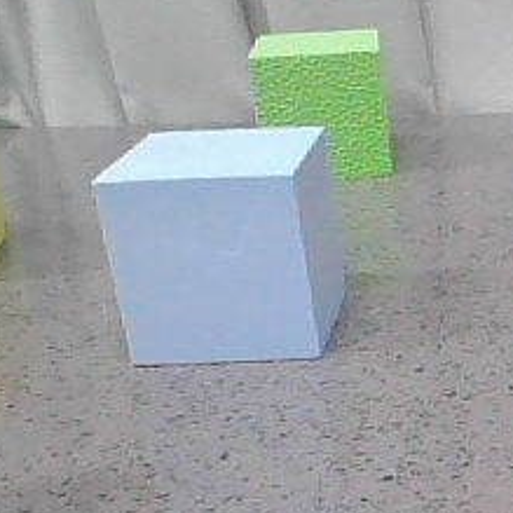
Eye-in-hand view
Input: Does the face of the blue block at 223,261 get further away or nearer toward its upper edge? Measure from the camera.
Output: nearer
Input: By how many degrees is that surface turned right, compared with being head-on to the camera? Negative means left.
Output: -14
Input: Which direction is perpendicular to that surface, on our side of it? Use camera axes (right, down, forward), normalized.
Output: [-0.20, 0.34, -0.92]
